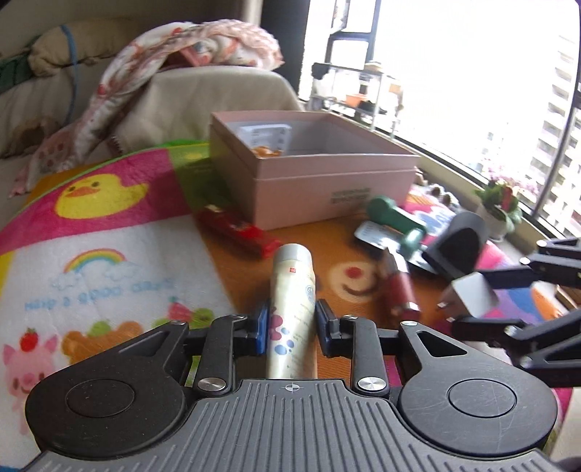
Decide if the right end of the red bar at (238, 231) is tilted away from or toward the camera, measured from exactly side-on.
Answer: Toward the camera
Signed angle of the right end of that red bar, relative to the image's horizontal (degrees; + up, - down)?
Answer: -29
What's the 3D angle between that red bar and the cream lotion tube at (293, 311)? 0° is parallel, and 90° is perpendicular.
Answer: 54 degrees
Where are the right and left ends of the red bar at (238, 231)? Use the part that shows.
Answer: (276, 252) and (199, 209)
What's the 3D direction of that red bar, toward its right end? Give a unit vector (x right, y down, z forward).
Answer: x=0.80, y=0.40, z=-0.44
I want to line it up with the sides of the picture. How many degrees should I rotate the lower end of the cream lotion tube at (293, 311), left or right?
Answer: Turn it right by 1 degree
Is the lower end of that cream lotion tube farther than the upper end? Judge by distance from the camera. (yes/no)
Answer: No
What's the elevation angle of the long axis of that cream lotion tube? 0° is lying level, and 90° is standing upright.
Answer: 5 degrees
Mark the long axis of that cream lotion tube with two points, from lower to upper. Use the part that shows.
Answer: (292, 379) and (293, 243)
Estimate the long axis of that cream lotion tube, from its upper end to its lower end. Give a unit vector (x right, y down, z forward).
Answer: x=-0.01, y=0.65, z=-0.76
